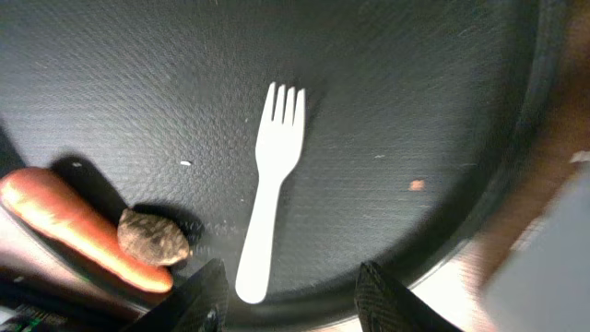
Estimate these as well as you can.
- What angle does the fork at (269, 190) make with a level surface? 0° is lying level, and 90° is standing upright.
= 1 deg
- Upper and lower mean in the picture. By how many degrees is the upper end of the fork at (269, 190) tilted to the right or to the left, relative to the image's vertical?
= 12 deg to the right
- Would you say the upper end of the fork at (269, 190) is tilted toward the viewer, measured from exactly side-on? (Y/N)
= Y
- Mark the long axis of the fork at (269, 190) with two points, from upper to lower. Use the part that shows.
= (291, 86) and (246, 302)
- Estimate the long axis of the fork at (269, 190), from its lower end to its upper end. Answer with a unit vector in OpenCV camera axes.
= (0.21, -0.90, -0.38)
